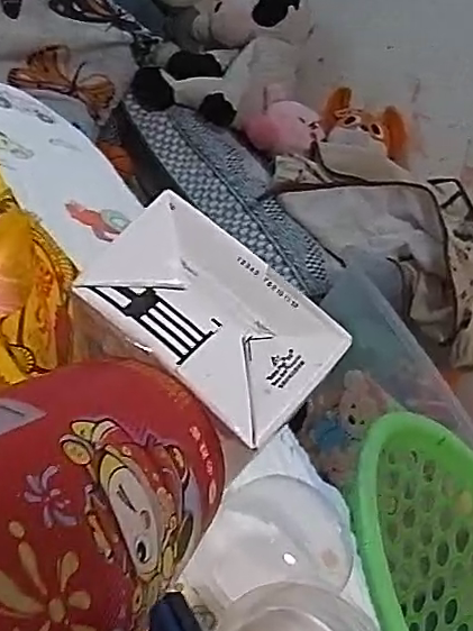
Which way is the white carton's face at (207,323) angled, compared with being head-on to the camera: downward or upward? upward
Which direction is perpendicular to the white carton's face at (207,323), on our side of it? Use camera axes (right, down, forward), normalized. (0.21, -0.46, -0.86)
